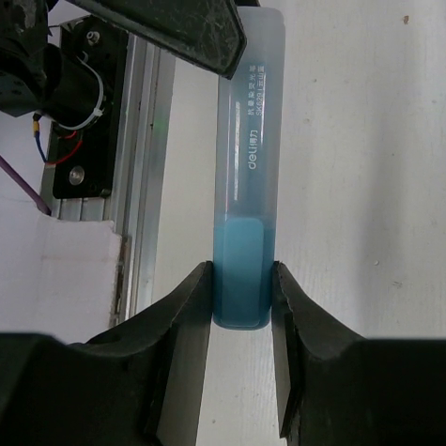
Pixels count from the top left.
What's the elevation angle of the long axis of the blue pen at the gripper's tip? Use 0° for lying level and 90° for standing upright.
10°

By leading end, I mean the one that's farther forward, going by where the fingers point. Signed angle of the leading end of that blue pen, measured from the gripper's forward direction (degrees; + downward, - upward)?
-43

